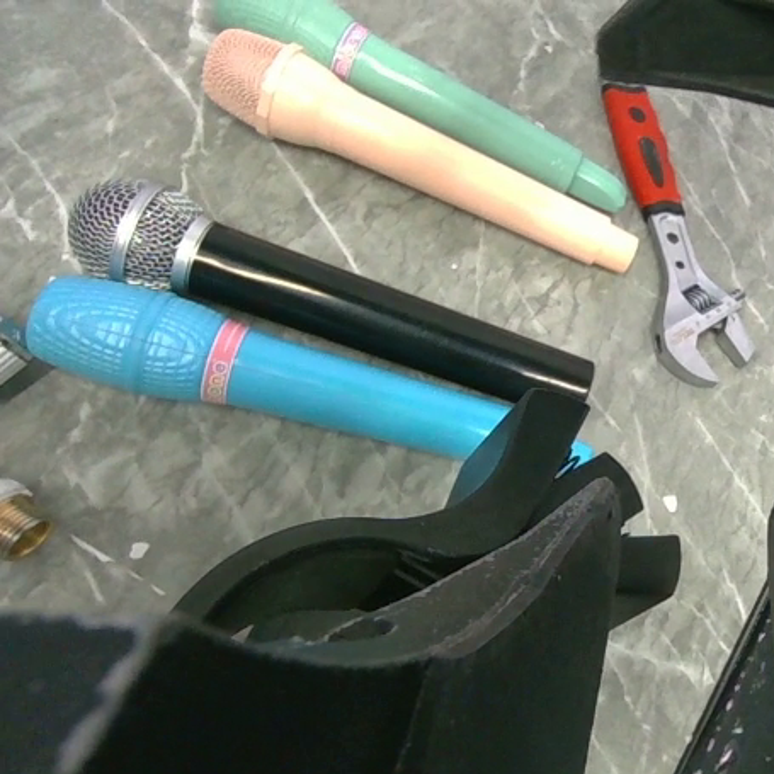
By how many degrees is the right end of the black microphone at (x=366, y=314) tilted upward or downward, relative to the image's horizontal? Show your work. Ends: right (x=588, y=391); left (x=71, y=212)
Result: 19 degrees down
